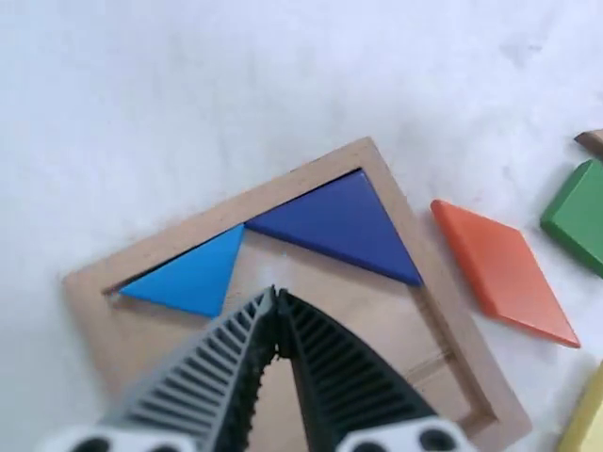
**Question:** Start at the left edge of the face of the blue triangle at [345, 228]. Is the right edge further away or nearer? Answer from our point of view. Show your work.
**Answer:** Normal (right, down, forward): [0.09, -0.21, -0.97]
Result: further away

